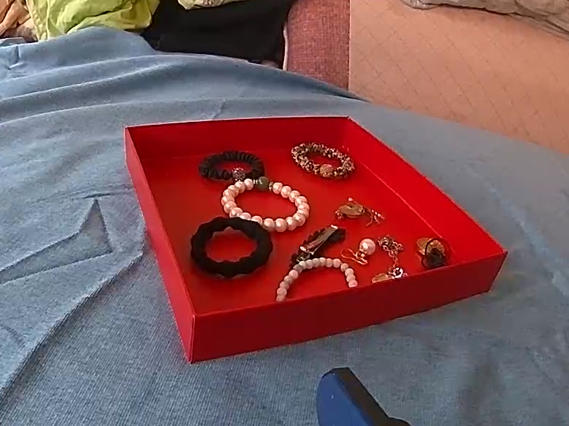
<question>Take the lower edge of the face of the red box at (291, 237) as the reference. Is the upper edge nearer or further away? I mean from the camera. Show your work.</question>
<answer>Normal (right, down, forward): [0.16, -0.83, -0.54]
Result: Further away</answer>
